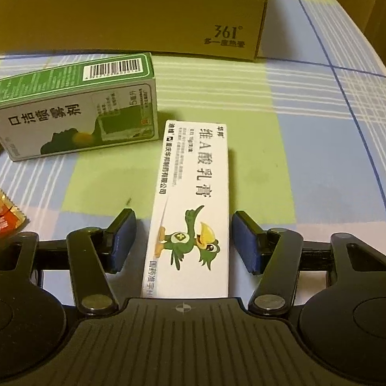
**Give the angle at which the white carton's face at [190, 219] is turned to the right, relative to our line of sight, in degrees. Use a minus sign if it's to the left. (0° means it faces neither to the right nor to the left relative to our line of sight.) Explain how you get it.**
Normal (right, down, forward): [0.02, -0.51, -0.86]
Result: 1

